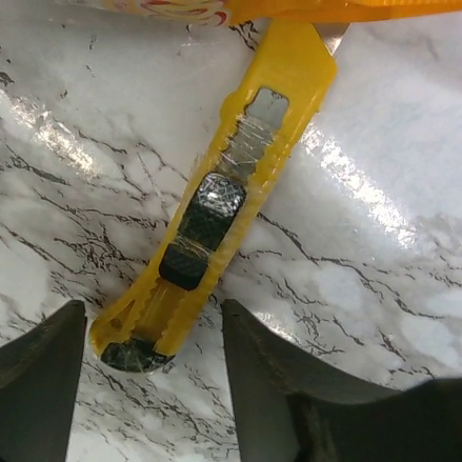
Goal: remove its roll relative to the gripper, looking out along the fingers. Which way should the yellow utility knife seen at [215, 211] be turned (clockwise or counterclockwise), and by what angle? Turn it counterclockwise by 28°.
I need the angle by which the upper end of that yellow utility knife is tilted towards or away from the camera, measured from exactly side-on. Towards the camera by 17°.
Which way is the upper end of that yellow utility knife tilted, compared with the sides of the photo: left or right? Right.
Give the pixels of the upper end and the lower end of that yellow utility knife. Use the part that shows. [316, 24] and [127, 375]
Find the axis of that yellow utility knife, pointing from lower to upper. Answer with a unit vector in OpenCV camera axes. x=0.47, y=-0.84, z=-0.26
